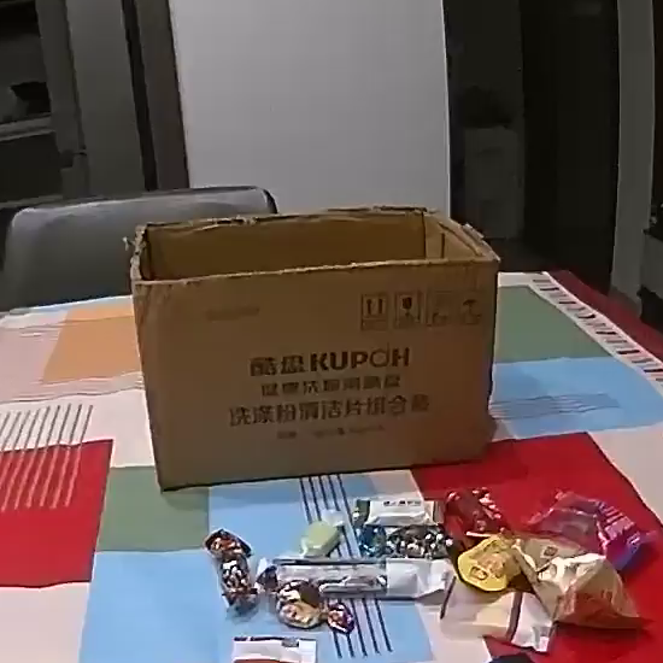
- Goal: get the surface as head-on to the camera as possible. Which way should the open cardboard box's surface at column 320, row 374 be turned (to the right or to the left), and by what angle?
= Turn it 11° left
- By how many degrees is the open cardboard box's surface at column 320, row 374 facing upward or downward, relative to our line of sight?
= 27° down
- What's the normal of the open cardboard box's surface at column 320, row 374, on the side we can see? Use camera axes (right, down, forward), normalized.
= (0.18, 0.39, -0.90)
